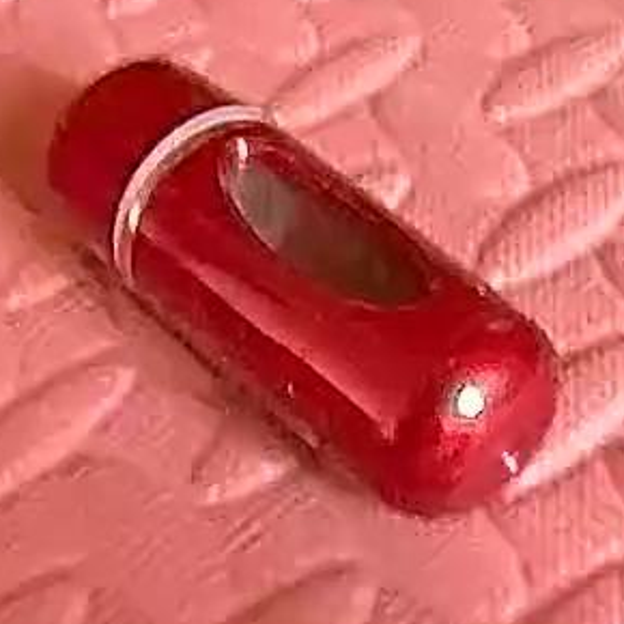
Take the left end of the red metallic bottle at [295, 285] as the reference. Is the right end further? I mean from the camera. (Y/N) N
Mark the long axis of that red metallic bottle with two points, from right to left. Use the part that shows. [514, 476] and [76, 97]
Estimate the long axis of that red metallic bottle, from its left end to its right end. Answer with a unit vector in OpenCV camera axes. x=0.66, y=0.58, z=-0.47
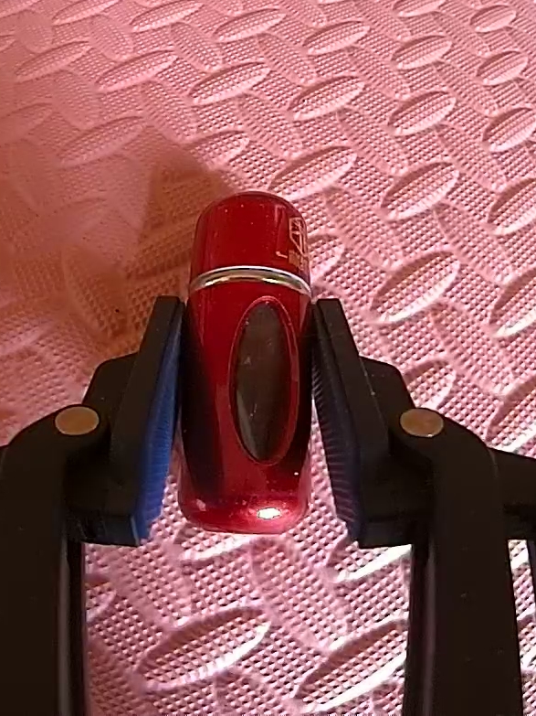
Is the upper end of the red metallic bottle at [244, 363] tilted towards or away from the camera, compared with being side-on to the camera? Away from the camera
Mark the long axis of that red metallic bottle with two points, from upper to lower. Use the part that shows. [249, 192] and [240, 532]
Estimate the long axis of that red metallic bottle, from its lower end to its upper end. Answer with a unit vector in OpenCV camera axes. x=0.01, y=-0.97, z=0.23
